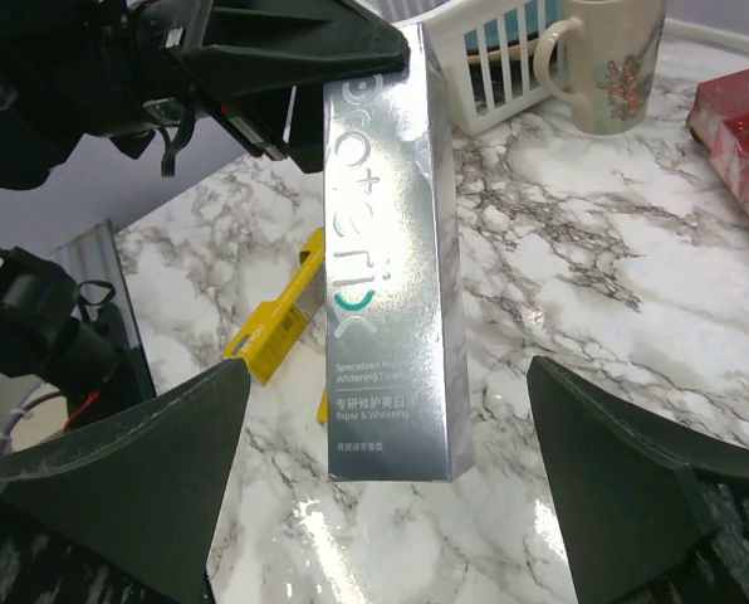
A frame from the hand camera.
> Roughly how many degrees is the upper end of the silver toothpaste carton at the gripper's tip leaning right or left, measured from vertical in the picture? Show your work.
Ends: upper 383,26; lower 395,482
Result: left by 2 degrees
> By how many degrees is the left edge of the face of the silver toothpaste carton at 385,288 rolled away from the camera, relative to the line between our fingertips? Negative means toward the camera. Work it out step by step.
Normal (right, down, forward): x=-0.36, y=-0.19, z=-0.91
Line between the fingertips: x=1.00, y=-0.01, z=-0.06
Result: 17
